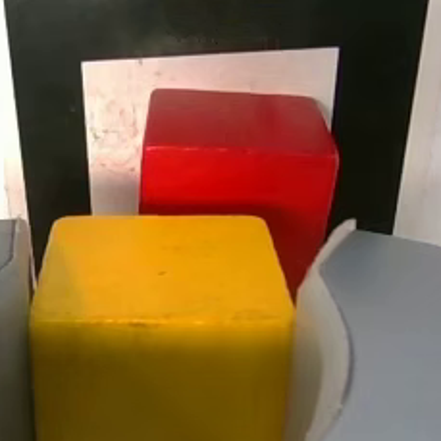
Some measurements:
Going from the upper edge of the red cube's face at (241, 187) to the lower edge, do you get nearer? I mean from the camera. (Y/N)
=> N
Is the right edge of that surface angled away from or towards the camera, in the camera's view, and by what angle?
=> 3° away
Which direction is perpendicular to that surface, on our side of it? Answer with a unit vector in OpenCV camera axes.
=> x=0.03, y=0.38, z=-0.92
